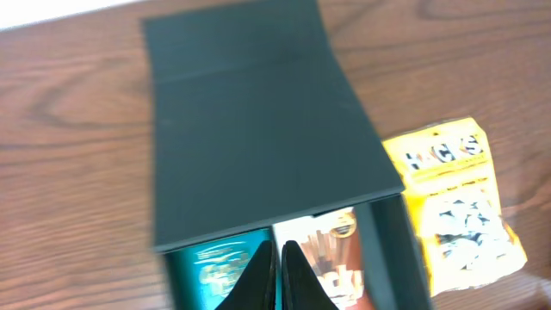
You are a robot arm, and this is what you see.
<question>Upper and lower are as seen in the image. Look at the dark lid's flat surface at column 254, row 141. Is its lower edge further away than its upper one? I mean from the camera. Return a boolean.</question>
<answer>false</answer>
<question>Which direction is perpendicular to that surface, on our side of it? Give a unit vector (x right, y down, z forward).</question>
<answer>x=-0.06, y=-0.54, z=-0.84</answer>
